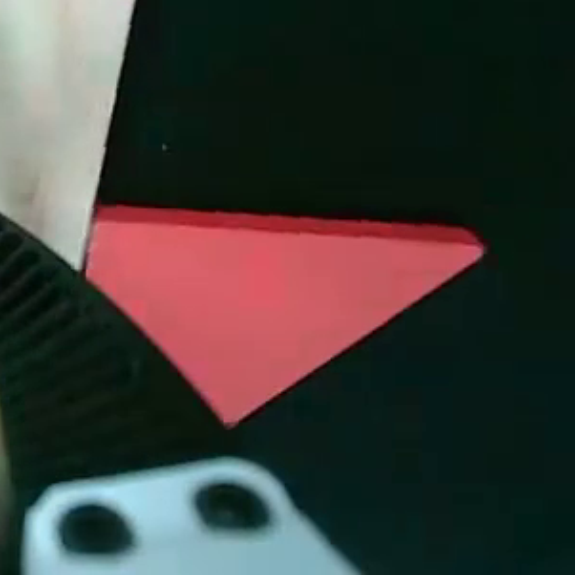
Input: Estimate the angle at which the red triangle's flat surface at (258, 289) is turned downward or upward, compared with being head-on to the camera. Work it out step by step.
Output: Normal (right, down, forward): [0.22, 0.51, -0.83]
Result: down by 32°
